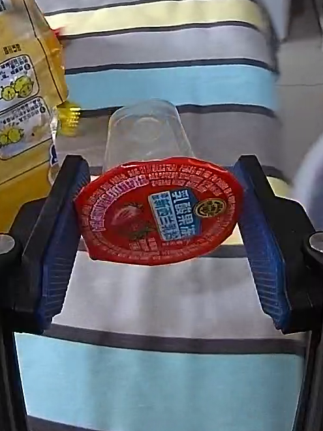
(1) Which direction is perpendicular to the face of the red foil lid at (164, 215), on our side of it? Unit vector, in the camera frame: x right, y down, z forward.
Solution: [0.12, 0.67, -0.73]
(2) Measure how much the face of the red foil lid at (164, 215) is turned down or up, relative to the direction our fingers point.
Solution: 7 deg down.
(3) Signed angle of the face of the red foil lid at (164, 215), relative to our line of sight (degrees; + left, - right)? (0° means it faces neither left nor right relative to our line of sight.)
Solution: -10
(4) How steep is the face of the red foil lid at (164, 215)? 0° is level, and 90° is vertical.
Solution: 75 deg.
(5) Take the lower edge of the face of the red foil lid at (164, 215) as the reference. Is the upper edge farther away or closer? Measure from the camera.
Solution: Closer.
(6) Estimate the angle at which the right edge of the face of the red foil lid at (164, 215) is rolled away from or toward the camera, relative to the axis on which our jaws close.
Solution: 6 deg away from the camera.
